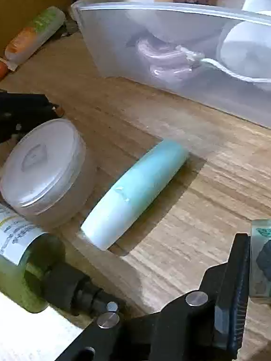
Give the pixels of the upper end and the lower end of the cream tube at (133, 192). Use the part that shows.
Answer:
(178, 143) and (92, 243)
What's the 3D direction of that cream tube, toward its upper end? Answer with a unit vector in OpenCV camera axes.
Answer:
x=0.67, y=-0.71, z=0.22
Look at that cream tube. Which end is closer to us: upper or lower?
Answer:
Lower.
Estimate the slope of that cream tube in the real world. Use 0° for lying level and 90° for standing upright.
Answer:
1°.
